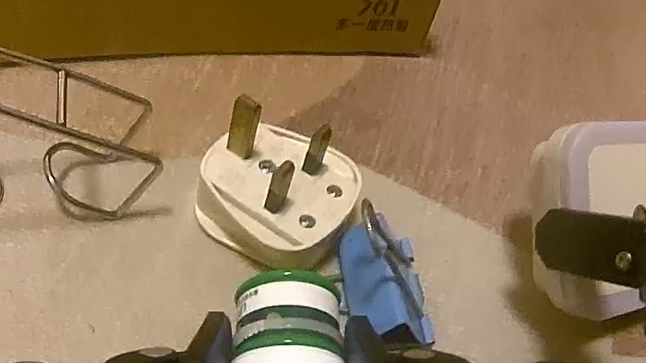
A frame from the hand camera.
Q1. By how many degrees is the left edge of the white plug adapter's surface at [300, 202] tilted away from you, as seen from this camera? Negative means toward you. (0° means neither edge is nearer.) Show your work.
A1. Normal (right, down, forward): x=0.23, y=-0.63, z=-0.74
Result: -14

